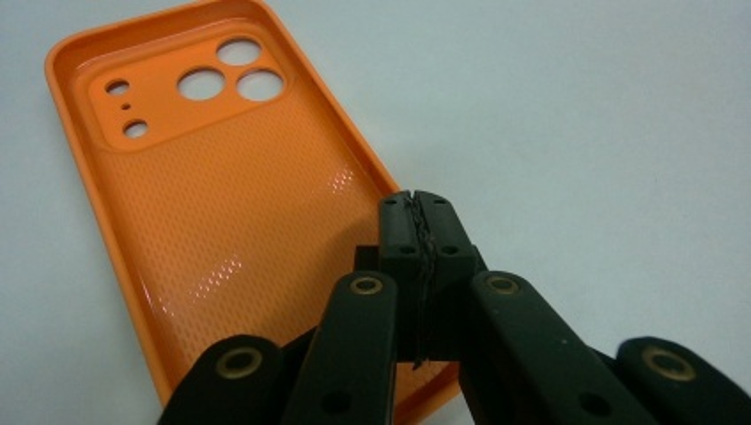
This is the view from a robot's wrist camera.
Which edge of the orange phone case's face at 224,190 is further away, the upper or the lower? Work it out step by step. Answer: Normal (right, down, forward): x=0.09, y=-0.47, z=-0.88
Result: Upper.
